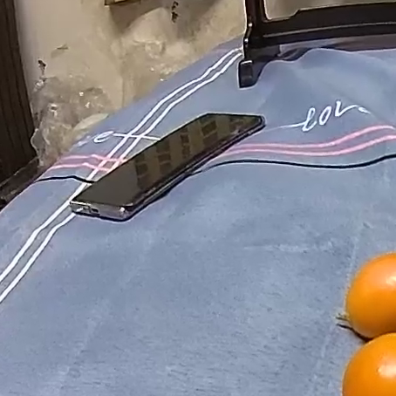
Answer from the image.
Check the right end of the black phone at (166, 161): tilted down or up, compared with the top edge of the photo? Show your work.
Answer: Ends: right (259, 108); left (78, 221)
Result: up
